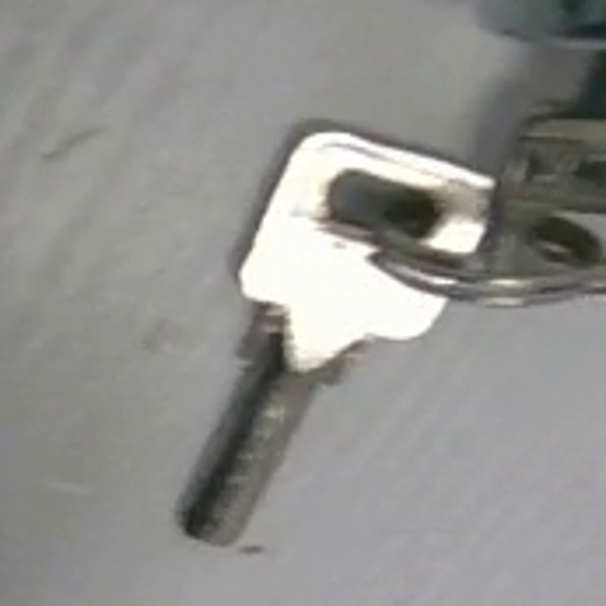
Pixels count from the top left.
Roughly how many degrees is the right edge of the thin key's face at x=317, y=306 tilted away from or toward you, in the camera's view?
Away from me by 21 degrees.
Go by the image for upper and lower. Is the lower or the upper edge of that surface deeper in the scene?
The lower edge.
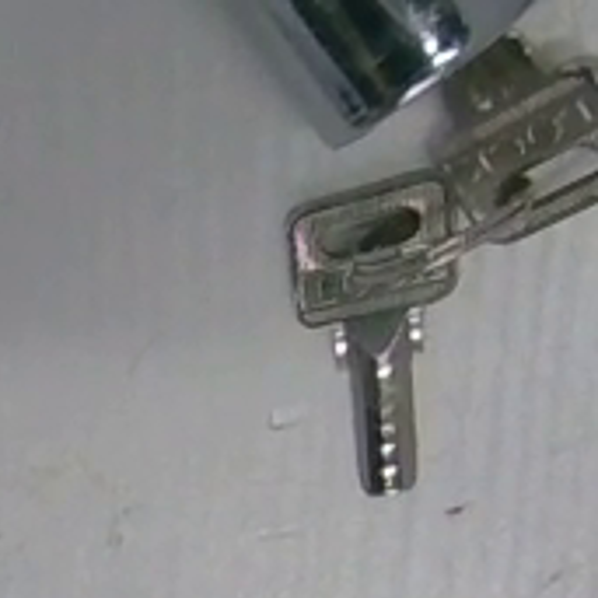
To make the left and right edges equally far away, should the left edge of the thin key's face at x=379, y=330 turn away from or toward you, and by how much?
Turn it toward me by 1 degree.
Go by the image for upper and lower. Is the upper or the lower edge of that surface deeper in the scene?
The lower edge.
